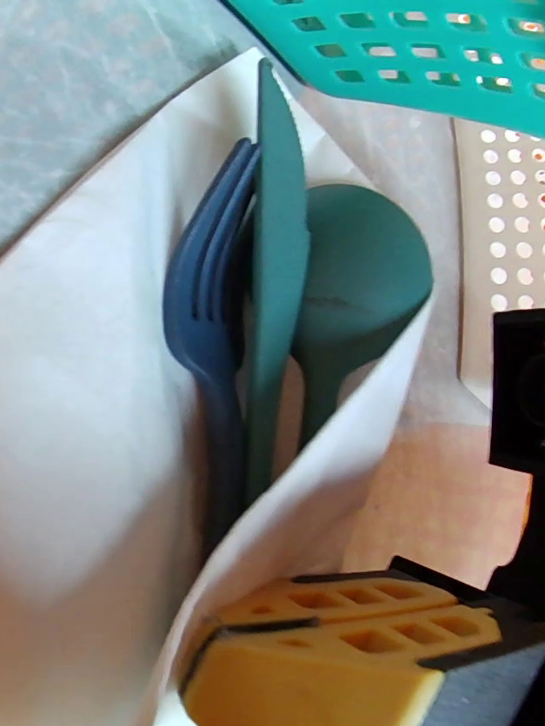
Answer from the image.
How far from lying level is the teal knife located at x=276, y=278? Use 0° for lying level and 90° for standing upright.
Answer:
4°.
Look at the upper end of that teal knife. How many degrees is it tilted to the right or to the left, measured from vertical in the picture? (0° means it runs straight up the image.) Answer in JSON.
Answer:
{"direction": "right", "degrees": 4}
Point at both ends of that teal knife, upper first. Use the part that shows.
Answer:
x=283, y=60 and x=253, y=503
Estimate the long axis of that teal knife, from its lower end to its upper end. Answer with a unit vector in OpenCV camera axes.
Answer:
x=0.11, y=-0.99, z=0.00
